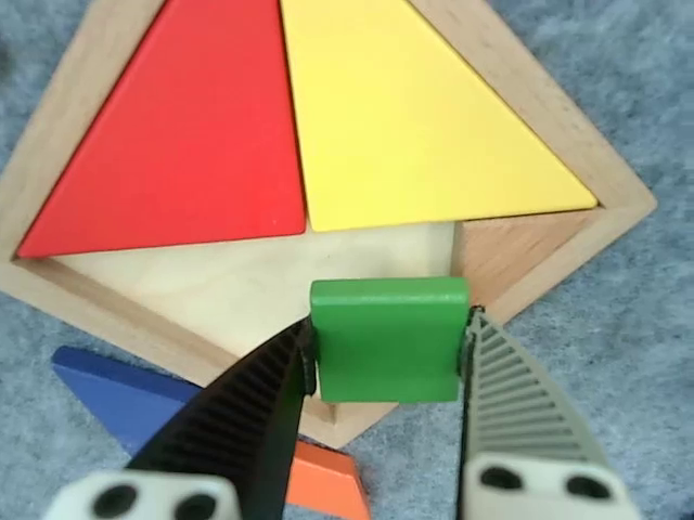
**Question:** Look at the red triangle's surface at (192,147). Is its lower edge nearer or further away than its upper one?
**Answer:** further away

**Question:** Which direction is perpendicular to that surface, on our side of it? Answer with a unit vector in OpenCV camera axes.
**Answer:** [0.04, 0.55, -0.84]

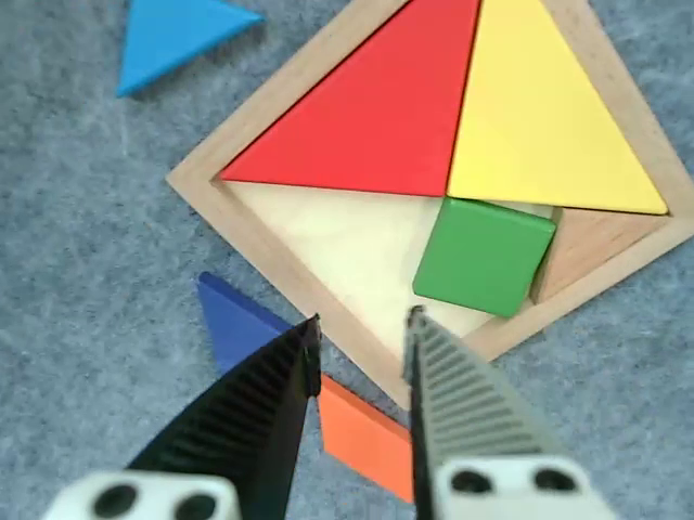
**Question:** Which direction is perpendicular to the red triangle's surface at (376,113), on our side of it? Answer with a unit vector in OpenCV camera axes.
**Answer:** [-0.02, 0.40, -0.92]

